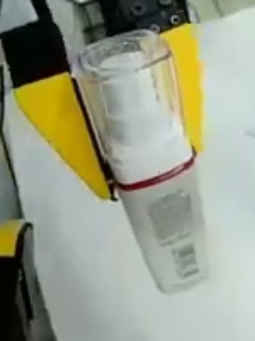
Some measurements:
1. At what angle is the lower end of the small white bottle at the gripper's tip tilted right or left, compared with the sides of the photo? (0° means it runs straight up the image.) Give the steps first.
Ends: lower column 183, row 289; upper column 119, row 34
Result: right by 14 deg
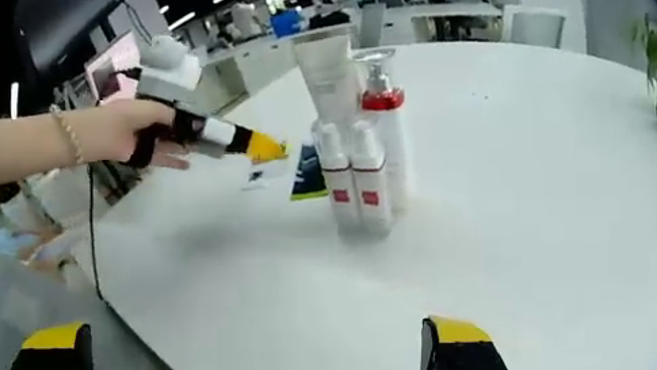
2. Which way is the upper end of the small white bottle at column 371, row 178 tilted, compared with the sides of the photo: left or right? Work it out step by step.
Ends: upper column 360, row 120; lower column 380, row 235
Result: left
